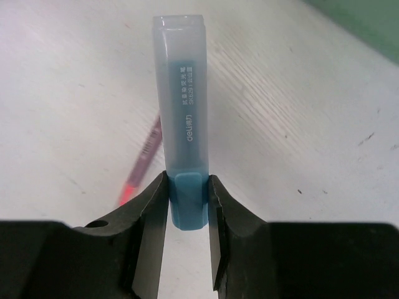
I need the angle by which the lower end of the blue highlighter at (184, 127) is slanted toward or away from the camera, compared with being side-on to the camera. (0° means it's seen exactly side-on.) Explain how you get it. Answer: Ends: lower (189, 230); upper (179, 15)
Axis, upper to lower (right, down, forward): x=0.03, y=0.94, z=0.34
Result: 18° away
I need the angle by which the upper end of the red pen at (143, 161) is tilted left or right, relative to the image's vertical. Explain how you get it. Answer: Ends: upper (164, 117); lower (121, 207)
Result: 26° right
